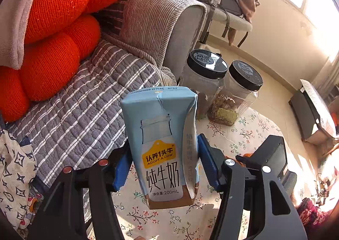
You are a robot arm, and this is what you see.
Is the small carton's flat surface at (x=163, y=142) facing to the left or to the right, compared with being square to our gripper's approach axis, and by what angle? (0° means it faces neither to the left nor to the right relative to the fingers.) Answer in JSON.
{"direction": "right", "degrees": 6}
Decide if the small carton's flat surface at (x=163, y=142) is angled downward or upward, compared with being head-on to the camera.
Down
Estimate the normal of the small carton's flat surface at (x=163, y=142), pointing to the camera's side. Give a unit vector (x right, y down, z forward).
[0.14, 0.29, -0.95]
